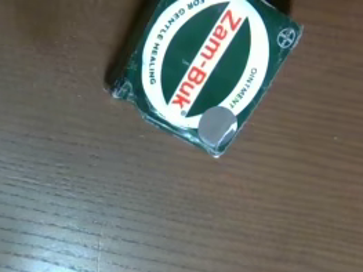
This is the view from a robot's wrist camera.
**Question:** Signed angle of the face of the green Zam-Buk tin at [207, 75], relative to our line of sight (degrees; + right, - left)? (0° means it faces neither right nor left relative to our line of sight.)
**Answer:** 14

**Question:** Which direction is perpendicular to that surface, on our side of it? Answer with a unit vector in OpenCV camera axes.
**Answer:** (0.19, 0.24, -0.95)

